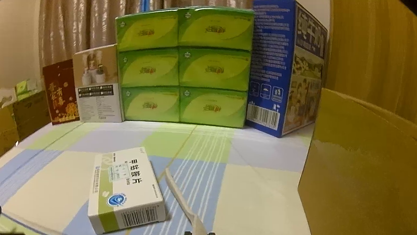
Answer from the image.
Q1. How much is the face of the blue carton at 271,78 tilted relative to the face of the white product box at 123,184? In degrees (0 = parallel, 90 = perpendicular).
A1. 89 degrees

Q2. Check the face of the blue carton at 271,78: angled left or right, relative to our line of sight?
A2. left

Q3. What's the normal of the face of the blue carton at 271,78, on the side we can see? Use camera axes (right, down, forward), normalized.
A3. (-0.70, 0.17, -0.69)

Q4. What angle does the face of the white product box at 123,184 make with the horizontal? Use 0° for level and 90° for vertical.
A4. 0 degrees

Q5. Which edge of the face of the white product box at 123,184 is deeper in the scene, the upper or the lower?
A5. upper

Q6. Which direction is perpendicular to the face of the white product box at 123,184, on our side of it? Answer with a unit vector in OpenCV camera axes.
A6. (0.05, -0.95, -0.30)

